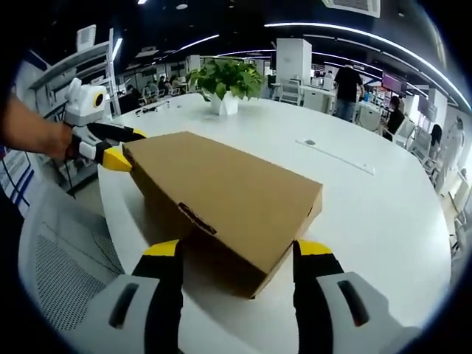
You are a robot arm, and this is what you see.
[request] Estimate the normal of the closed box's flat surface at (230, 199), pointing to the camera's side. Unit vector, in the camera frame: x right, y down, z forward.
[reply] (0.02, -0.81, -0.58)
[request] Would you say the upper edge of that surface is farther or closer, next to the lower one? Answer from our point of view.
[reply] farther
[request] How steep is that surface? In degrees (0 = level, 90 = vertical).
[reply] 3°
